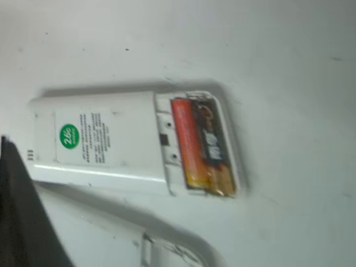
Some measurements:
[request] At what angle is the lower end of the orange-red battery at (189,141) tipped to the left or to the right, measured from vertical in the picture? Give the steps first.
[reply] Ends: lower (197,188); upper (181,99)
Result: Right by 10 degrees.
